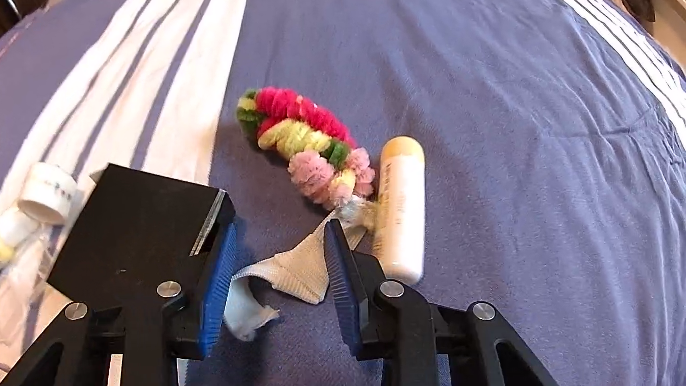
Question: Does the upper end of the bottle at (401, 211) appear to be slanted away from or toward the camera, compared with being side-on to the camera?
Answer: Away from the camera.

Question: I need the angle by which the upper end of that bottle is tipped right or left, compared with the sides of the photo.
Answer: 2° right.

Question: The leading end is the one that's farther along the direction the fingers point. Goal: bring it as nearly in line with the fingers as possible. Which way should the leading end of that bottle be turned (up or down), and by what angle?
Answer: Turn it 39° down.

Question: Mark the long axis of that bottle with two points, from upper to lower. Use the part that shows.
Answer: (401, 136) and (396, 285)

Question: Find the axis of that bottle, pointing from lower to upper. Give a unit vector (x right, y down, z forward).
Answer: x=0.11, y=-0.85, z=0.52

